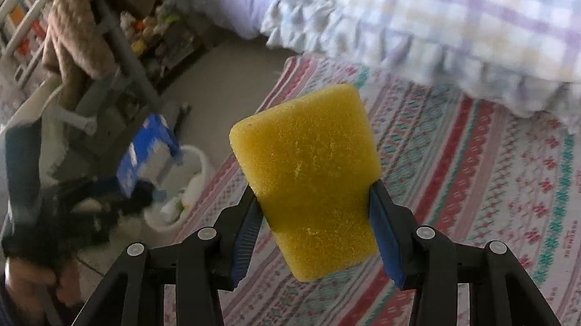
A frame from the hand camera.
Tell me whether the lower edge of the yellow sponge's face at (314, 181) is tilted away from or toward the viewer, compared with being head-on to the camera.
Away

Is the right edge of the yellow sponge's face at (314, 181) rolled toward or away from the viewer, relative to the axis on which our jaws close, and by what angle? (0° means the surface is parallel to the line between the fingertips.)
Away by 5 deg

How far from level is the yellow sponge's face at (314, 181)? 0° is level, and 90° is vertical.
51 deg

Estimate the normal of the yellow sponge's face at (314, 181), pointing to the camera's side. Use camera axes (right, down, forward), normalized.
x=0.00, y=0.22, z=-0.98

